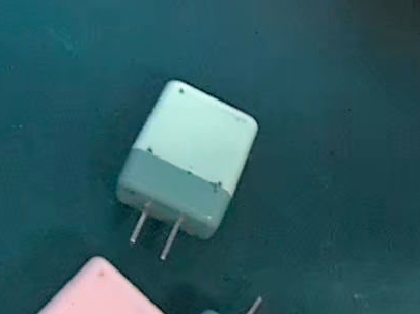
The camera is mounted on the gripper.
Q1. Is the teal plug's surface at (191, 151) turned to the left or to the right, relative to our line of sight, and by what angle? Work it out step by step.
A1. Normal (right, down, forward): (0.18, -0.33, -0.93)
Result: to the right by 9°

